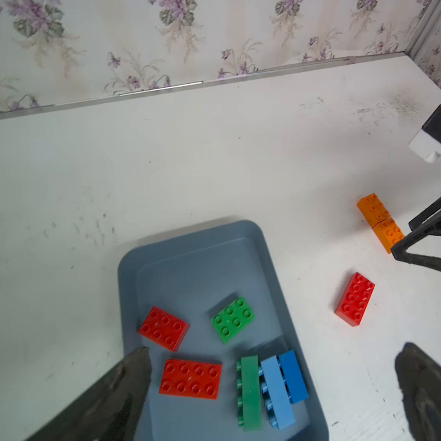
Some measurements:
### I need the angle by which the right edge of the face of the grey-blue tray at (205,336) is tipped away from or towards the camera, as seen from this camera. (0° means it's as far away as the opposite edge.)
Towards by 6°.

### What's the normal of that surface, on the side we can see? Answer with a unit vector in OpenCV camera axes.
x=-0.04, y=-0.47, z=-0.88

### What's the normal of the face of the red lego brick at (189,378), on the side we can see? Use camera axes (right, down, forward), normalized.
x=-0.08, y=-0.45, z=-0.89

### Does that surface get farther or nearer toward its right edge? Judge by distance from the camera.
Nearer.

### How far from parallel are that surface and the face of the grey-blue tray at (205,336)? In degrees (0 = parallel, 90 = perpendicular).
3°.

